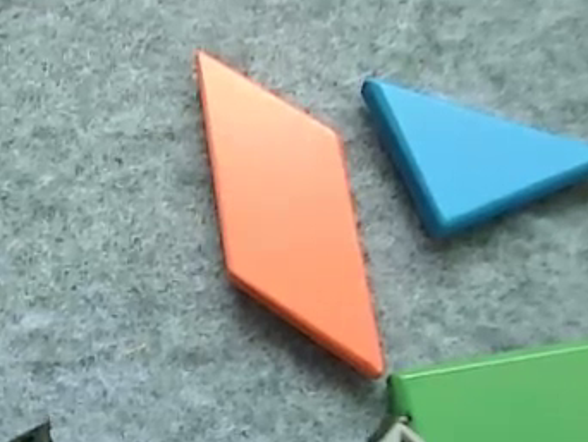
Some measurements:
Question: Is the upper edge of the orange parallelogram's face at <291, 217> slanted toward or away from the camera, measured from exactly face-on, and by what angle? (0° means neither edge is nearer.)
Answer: away by 20°

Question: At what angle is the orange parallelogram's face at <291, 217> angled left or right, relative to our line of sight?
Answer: right by 4°

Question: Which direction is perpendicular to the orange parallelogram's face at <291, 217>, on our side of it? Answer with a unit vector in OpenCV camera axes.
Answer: x=0.06, y=-0.34, z=-0.94

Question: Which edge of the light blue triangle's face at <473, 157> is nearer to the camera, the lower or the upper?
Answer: lower

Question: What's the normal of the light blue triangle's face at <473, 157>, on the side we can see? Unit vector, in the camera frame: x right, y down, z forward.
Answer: x=0.06, y=-0.32, z=-0.94

